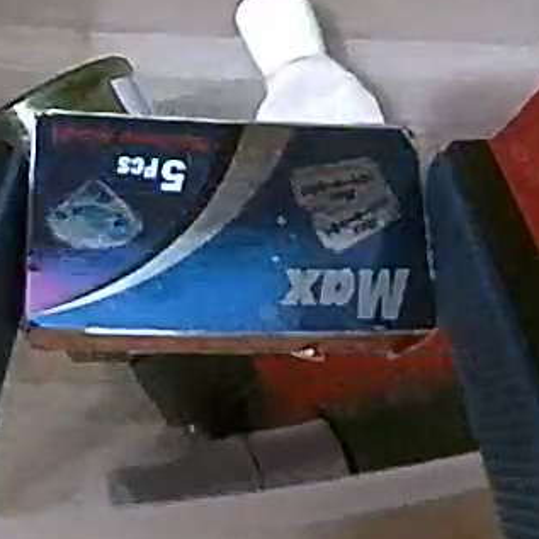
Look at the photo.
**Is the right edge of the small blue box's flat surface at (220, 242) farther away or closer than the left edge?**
farther away

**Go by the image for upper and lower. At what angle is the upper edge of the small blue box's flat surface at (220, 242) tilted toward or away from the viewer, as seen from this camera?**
18° away from the viewer

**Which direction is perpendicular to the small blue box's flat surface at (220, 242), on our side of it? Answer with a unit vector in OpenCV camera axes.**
[0.18, -0.28, -0.94]

